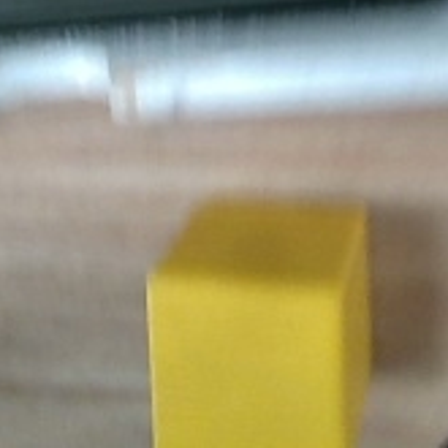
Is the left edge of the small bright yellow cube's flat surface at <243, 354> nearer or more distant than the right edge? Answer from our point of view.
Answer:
More distant
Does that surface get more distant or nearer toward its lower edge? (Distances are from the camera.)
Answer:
More distant
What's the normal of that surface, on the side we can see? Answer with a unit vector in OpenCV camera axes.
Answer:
x=-0.23, y=0.36, z=-0.90
